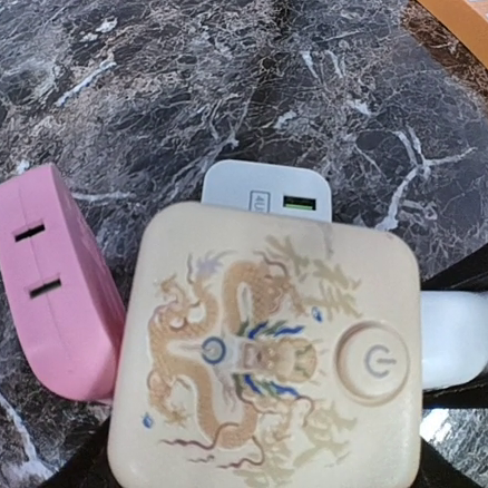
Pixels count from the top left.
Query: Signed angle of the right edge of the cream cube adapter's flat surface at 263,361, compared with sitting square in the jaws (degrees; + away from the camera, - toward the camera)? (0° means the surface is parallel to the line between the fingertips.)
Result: 4
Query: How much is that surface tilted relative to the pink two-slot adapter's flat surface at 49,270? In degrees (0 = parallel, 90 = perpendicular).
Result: 10°
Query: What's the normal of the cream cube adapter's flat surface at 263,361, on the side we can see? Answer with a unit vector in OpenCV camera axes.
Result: [0.05, -0.35, -0.94]
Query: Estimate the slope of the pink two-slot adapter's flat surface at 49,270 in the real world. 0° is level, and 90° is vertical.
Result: 9°
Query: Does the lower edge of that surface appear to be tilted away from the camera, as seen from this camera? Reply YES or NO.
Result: NO
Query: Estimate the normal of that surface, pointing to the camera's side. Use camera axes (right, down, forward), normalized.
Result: [0.20, -0.41, -0.89]
